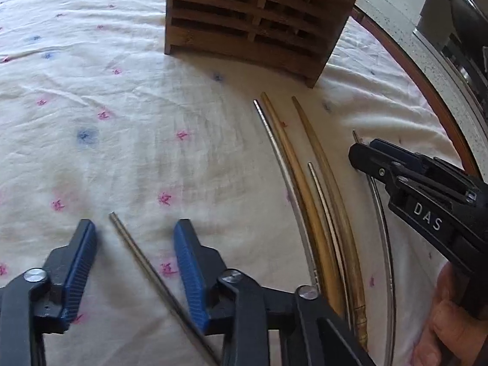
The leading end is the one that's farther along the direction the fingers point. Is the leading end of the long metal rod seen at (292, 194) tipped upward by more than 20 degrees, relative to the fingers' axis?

yes

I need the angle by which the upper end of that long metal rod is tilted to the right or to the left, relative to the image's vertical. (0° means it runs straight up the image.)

18 degrees left

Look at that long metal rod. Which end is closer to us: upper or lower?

lower

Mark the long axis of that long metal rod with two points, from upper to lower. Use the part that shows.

(255, 99) and (316, 292)

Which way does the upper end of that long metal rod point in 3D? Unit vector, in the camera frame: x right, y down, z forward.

[-0.26, -0.88, 0.40]

